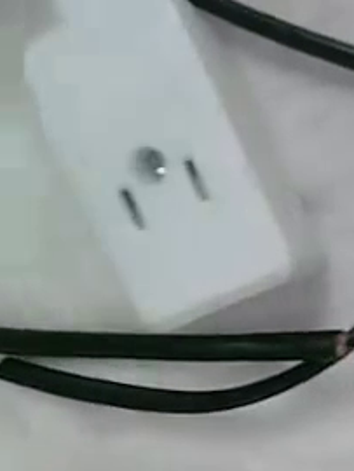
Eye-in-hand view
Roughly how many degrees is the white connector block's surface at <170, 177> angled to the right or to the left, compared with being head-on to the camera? to the left by 23 degrees
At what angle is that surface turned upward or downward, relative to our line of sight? downward by 7 degrees
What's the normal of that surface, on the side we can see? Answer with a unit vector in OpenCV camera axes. [-0.39, 0.18, -0.91]
